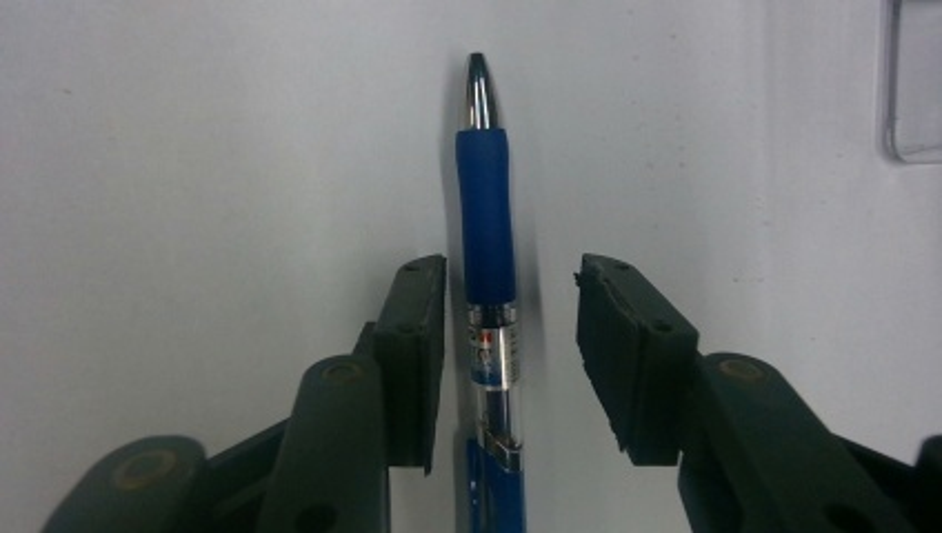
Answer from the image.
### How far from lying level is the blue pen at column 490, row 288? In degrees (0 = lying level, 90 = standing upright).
2°

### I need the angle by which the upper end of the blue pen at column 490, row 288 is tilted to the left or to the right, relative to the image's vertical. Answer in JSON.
{"direction": "left", "degrees": 3}

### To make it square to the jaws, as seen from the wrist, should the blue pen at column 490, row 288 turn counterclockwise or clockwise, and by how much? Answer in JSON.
{"turn": "CW", "degrees": 4}

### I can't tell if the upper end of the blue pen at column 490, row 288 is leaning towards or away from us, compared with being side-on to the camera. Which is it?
Towards

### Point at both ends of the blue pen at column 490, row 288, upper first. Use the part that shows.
column 477, row 54 and column 502, row 532

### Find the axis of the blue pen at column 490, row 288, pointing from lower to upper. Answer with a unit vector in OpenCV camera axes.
[-0.06, -0.99, -0.15]

